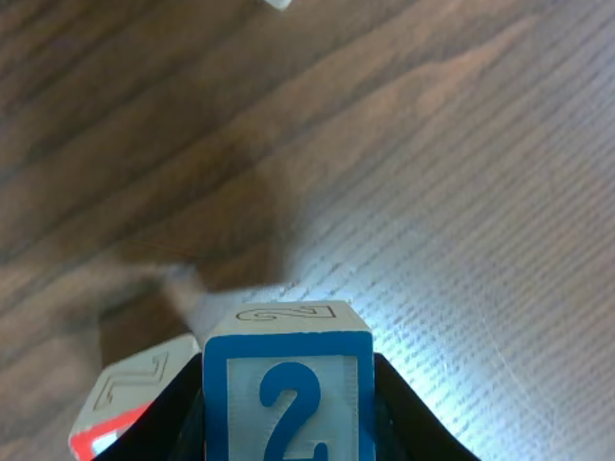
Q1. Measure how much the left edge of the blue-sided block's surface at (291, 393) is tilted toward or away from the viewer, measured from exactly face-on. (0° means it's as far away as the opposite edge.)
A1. toward the viewer by 3 degrees

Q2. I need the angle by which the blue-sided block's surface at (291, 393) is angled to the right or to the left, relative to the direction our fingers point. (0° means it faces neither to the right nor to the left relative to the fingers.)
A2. to the right by 2 degrees

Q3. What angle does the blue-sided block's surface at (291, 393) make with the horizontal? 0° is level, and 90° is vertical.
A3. 12 degrees

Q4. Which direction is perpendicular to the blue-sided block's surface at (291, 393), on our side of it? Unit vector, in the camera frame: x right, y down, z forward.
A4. [0.09, 0.02, -1.00]

